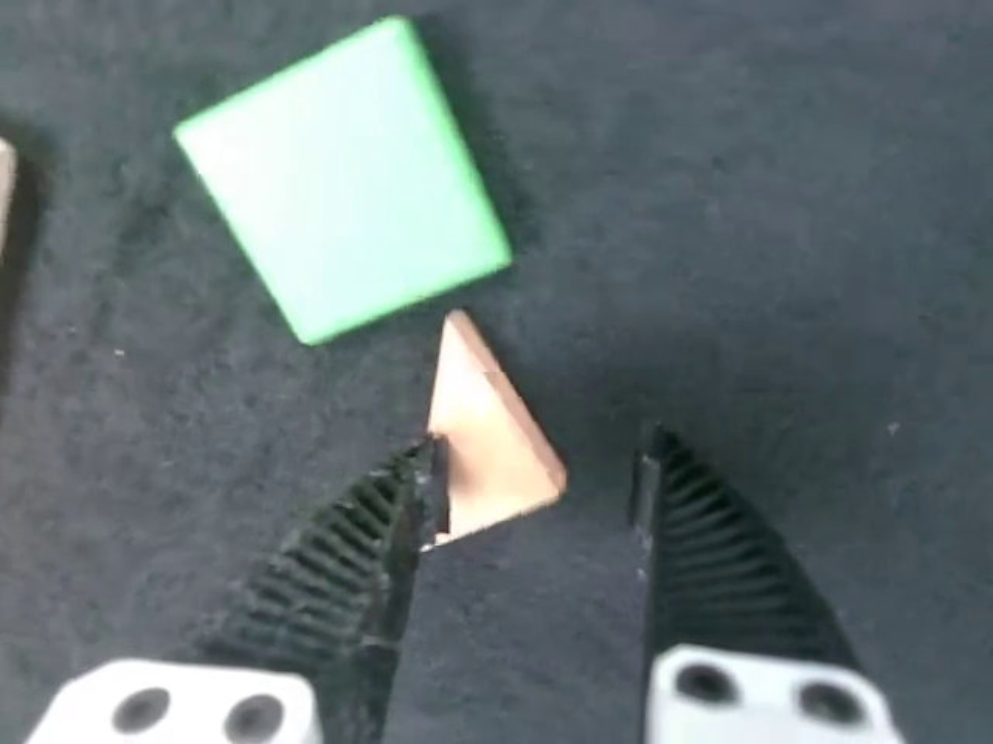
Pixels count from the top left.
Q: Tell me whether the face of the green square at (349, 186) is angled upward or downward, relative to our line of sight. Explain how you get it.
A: Normal (right, down, forward): [-0.01, 0.43, -0.90]
Result: Downward.
